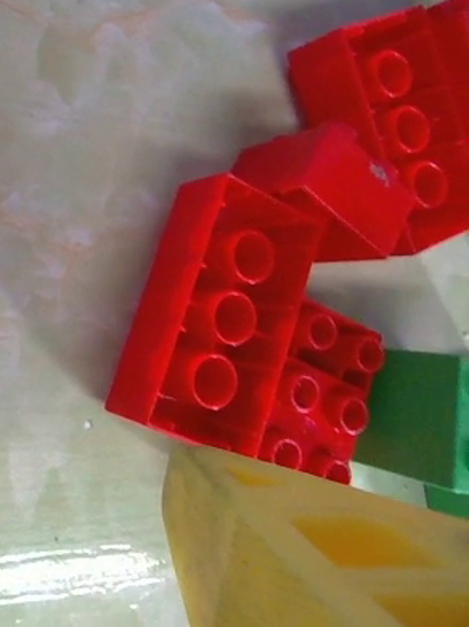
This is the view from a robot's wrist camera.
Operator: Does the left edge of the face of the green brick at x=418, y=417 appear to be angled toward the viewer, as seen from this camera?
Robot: nope
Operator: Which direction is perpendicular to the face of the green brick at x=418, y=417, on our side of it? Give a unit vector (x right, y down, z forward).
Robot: x=-0.78, y=-0.19, z=-0.59
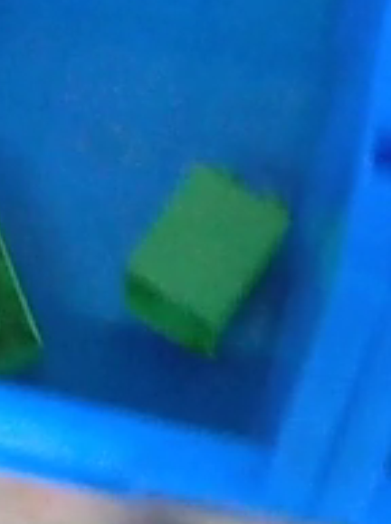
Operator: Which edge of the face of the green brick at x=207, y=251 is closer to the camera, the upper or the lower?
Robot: the lower edge
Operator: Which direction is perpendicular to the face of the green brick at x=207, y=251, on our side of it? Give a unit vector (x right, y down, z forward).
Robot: x=0.05, y=-0.38, z=-0.92
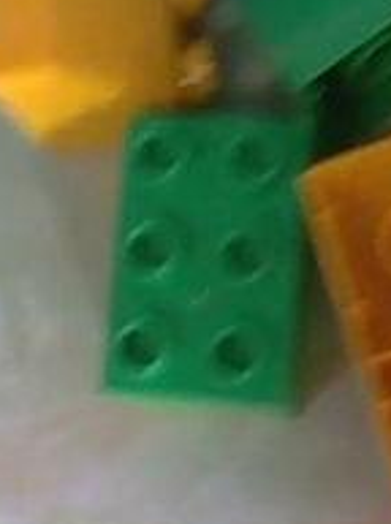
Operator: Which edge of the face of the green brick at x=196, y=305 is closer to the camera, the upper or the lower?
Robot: the lower edge
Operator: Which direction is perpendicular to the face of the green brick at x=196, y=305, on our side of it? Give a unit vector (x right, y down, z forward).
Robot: x=-0.24, y=-0.26, z=-0.93
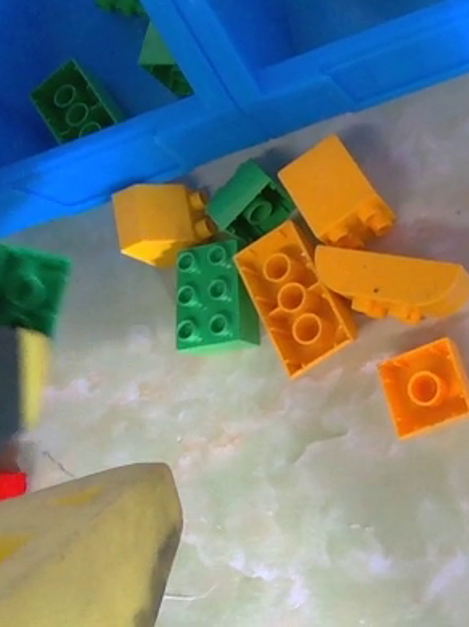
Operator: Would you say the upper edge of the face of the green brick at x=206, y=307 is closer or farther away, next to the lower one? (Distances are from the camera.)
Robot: farther away
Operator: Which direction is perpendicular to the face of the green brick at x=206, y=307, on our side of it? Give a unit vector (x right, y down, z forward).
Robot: x=-0.50, y=-0.18, z=-0.85
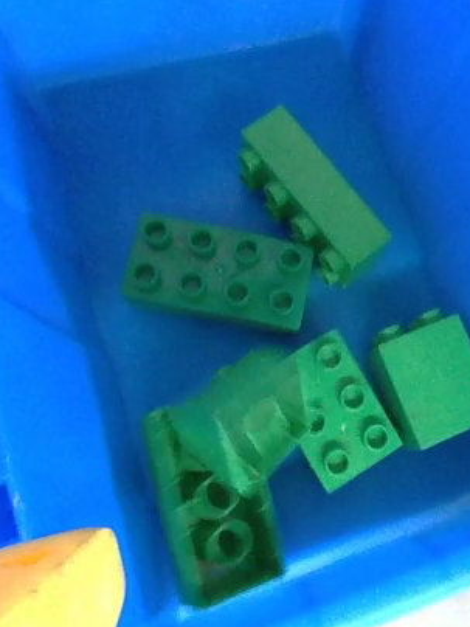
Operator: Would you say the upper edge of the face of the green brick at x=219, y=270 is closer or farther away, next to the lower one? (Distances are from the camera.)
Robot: farther away
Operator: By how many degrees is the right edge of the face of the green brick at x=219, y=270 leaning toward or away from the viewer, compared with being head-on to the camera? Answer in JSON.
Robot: {"direction": "toward", "degrees": 7}
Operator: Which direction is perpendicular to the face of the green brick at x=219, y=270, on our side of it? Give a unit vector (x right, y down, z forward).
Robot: x=-0.09, y=-0.13, z=-0.99
